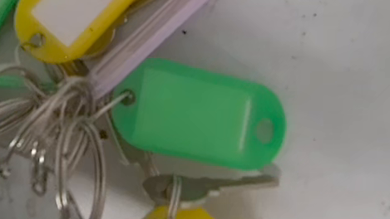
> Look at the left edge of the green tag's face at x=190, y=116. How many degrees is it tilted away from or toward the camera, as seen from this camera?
5 degrees away from the camera
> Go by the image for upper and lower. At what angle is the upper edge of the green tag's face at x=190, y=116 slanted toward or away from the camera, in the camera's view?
4 degrees toward the camera
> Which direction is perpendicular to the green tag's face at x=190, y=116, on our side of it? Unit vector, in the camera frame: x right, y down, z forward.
[-0.08, 0.05, -1.00]
